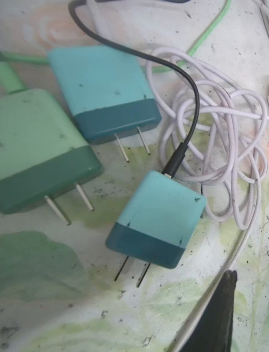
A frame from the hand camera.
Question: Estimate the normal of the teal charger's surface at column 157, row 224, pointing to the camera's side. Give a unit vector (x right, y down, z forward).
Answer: (-0.02, -0.07, -1.00)

